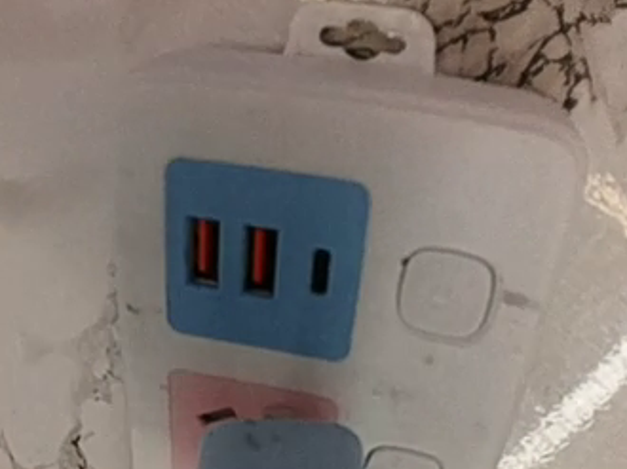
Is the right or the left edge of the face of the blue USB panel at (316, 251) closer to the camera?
Right.

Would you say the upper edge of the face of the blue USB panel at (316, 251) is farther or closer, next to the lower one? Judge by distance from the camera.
Closer.

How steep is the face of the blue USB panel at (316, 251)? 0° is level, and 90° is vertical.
1 degree.

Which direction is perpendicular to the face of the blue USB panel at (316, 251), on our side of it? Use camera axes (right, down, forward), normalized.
[-0.19, 0.39, -0.90]

